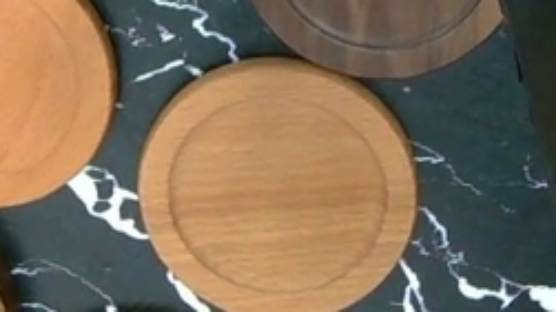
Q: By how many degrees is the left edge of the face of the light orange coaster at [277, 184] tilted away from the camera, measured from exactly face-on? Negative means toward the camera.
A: 2
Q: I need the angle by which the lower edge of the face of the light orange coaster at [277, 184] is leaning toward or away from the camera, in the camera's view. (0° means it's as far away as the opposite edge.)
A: 33° away from the camera.
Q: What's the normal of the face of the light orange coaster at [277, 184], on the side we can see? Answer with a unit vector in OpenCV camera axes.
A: x=-0.04, y=0.52, z=-0.85
